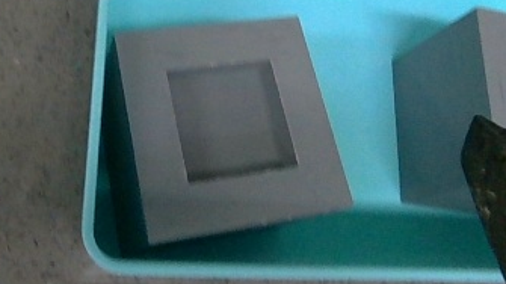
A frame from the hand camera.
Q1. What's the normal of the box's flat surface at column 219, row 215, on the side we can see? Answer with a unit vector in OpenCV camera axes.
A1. (0.36, -0.29, -0.89)

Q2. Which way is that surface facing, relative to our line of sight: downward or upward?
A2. upward

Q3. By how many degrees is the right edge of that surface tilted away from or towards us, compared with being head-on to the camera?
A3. 18 degrees away from us

